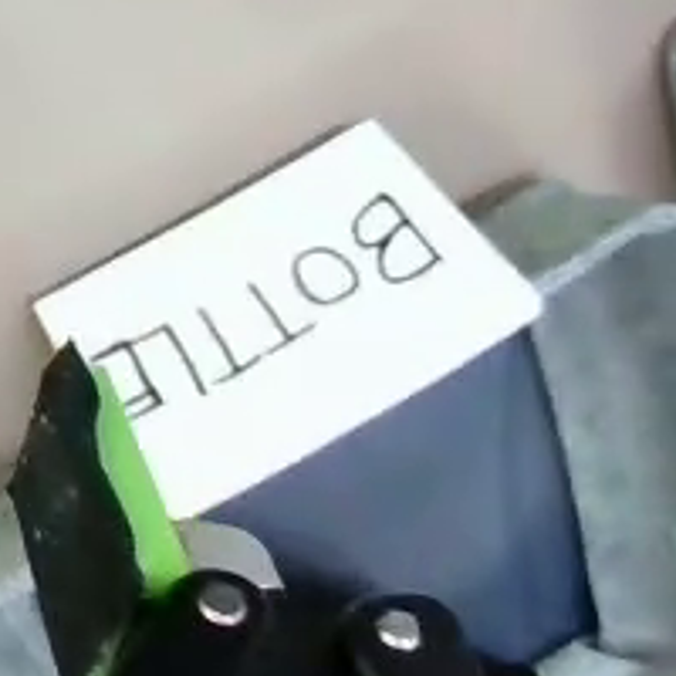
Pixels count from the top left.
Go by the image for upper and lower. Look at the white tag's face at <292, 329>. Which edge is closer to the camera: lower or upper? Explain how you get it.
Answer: Normal (right, down, forward): x=-0.06, y=-0.59, z=-0.80
Result: lower
